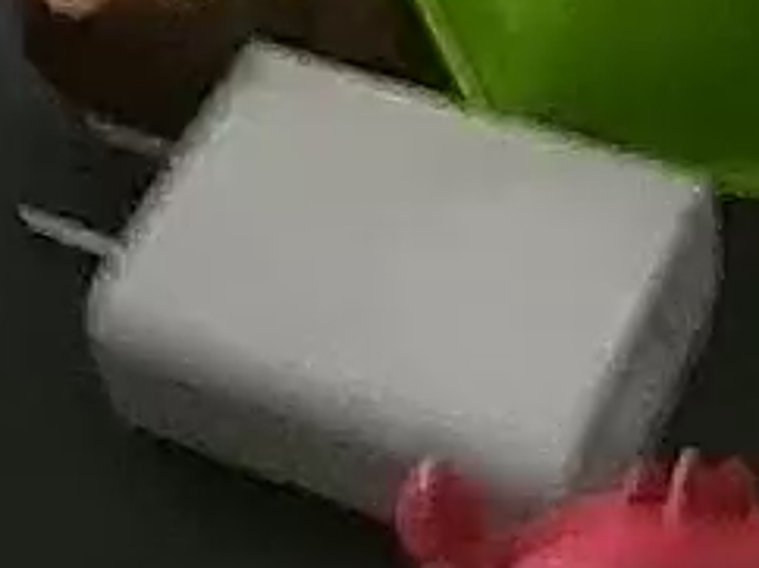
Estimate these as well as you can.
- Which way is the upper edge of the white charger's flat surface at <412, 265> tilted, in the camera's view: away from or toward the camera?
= Away from the camera
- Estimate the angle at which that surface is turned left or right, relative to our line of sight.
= 9° left
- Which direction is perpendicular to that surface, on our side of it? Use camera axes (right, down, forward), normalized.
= (-0.15, -0.52, -0.84)
